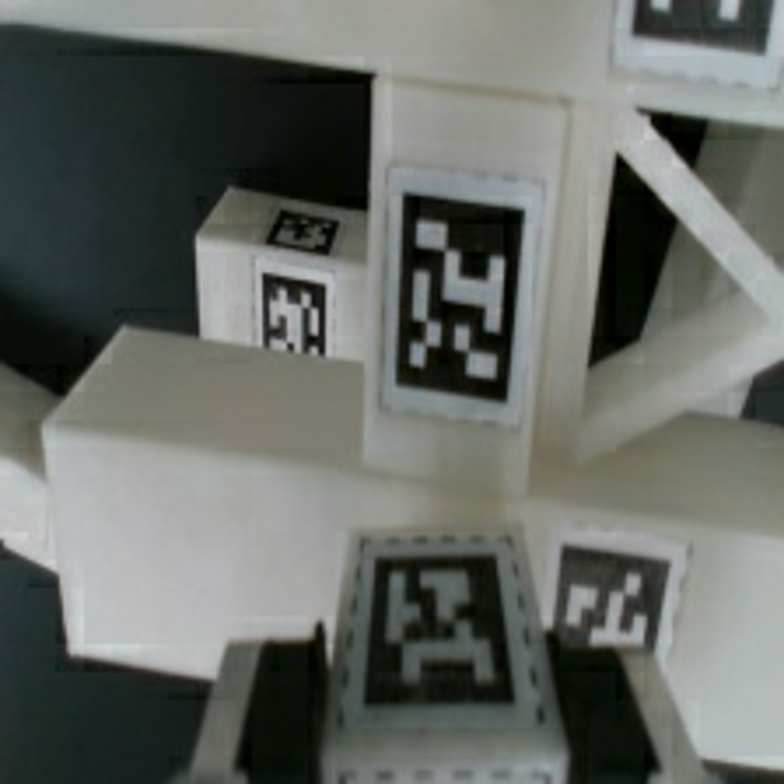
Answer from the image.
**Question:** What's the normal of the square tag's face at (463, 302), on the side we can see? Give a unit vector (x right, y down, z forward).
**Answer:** (-0.06, 0.40, -0.91)

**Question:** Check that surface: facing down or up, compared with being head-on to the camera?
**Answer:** Down

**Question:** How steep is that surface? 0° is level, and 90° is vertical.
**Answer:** 2 deg

